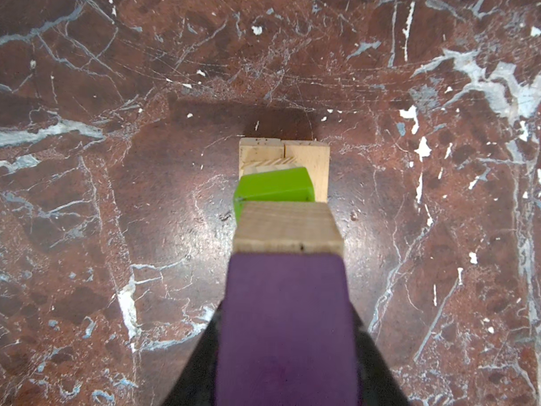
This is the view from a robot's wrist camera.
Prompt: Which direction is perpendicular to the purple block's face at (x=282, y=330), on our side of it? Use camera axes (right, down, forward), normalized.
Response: [-0.04, -0.44, -0.90]

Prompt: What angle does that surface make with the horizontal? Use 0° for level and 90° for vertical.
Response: 46 deg

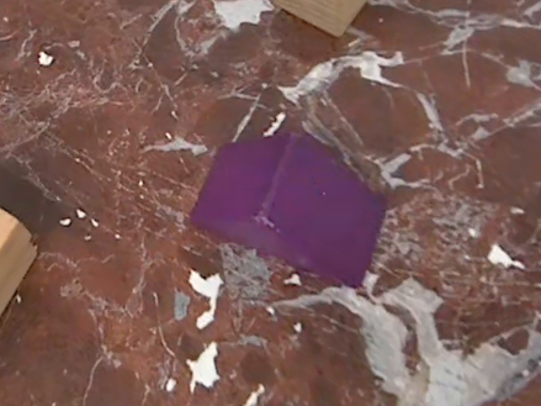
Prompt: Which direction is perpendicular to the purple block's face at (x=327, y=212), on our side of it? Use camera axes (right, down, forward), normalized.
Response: [0.61, 0.00, -0.80]

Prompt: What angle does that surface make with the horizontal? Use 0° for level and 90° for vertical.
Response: 46 deg

